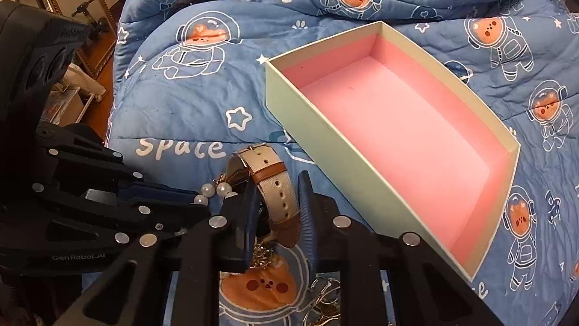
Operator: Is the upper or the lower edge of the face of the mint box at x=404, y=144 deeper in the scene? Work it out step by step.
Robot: Normal (right, down, forward): (0.06, -0.43, -0.90)
Result: Upper
